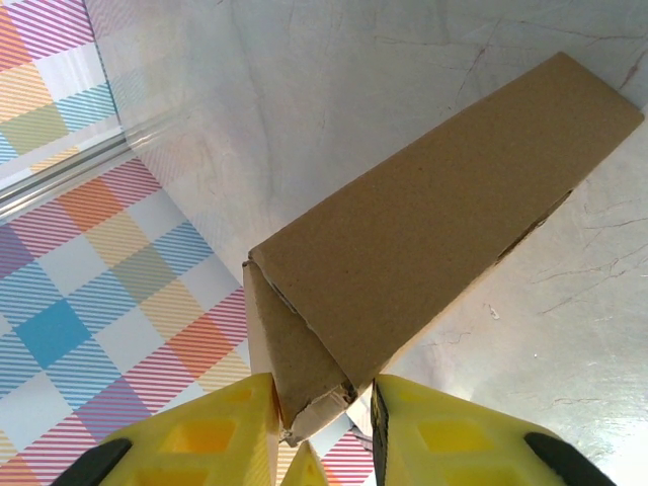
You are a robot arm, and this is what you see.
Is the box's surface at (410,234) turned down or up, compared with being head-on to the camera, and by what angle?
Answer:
31° up
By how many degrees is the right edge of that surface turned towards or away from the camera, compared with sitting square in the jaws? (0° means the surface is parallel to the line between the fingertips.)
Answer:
3° away from the camera
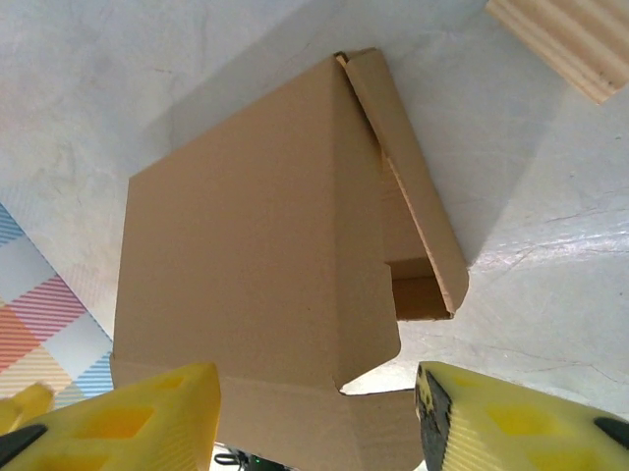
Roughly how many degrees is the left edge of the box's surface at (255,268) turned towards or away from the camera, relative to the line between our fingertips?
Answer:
42° away from the camera
